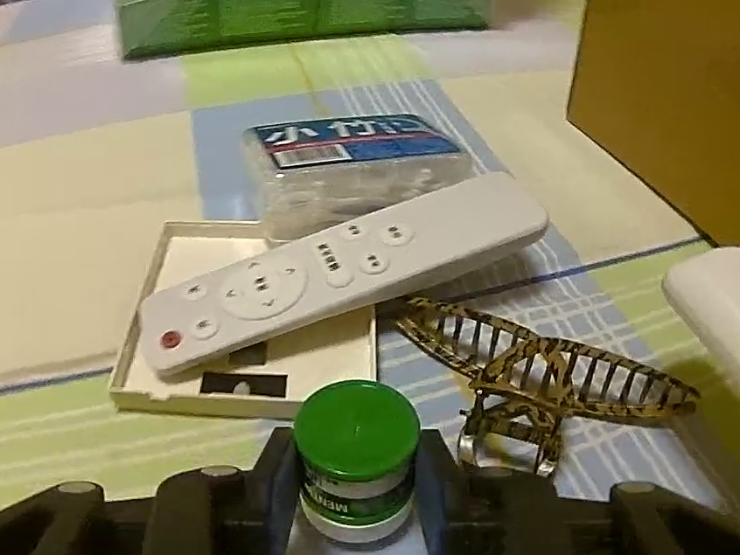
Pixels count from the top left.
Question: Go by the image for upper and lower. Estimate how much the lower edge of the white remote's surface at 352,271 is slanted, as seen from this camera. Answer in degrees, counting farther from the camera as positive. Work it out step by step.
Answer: Normal (right, down, forward): (-0.09, -0.63, -0.77)
Result: -40

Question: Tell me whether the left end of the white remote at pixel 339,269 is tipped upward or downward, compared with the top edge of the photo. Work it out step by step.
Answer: Ends: left 138,341; right 541,200
Result: downward

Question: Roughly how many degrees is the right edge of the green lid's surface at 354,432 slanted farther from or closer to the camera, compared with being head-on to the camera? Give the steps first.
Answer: Normal (right, down, forward): (0.03, -0.80, -0.61)
Result: farther from the camera by 1°

